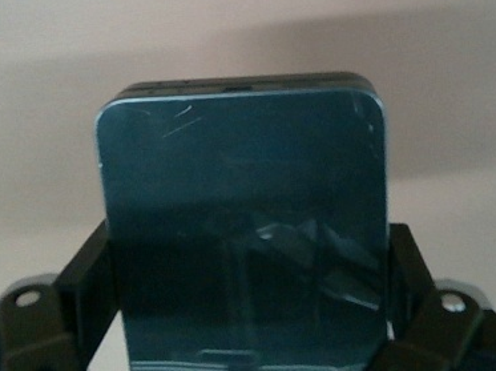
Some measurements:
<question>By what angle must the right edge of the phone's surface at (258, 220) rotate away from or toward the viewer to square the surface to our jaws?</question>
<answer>turn it 4 degrees away from the viewer</answer>
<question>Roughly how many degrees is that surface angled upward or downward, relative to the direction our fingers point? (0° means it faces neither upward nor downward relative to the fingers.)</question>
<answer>2 degrees down</answer>
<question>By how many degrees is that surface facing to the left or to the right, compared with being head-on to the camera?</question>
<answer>8 degrees left</answer>
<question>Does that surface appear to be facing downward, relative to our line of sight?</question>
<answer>yes</answer>
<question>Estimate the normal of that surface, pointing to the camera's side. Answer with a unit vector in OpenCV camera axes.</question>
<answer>x=-0.14, y=0.39, z=-0.91</answer>
